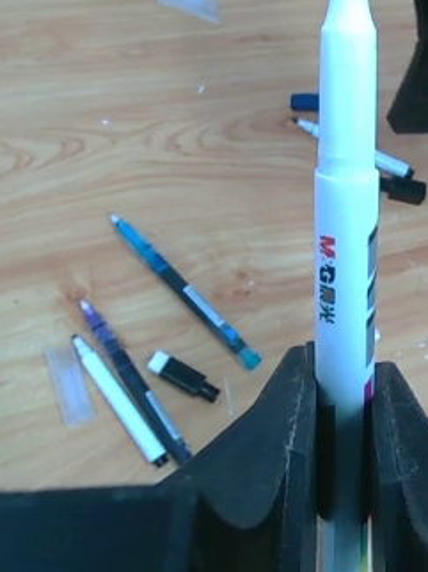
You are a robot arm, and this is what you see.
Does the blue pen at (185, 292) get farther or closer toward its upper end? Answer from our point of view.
farther
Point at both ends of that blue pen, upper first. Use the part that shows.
(111, 215) and (257, 365)
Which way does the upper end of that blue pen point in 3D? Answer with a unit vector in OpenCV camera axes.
[-0.68, -0.70, 0.21]
